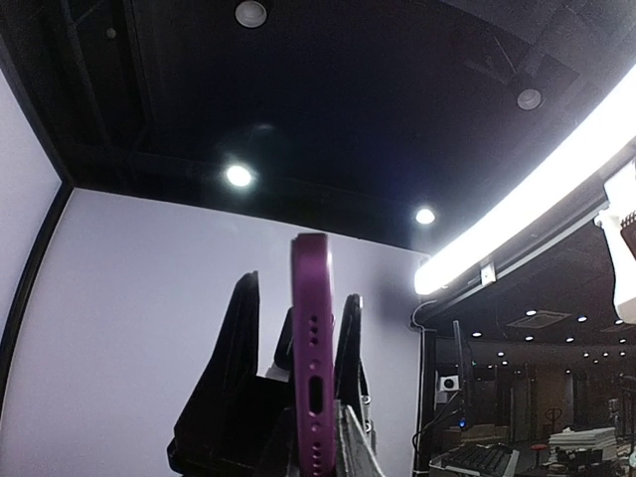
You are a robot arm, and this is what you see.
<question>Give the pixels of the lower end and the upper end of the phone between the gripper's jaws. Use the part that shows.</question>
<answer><317, 476> and <310, 233></answer>
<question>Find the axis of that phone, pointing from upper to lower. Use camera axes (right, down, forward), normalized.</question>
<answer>x=0.03, y=0.99, z=-0.16</answer>
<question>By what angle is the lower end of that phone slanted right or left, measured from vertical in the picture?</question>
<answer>1° right.</answer>
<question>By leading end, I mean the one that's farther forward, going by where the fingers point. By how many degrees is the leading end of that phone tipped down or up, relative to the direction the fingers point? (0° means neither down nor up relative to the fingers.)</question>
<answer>57° up.</answer>
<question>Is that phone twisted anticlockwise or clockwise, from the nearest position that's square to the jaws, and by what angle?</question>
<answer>1° anticlockwise.</answer>
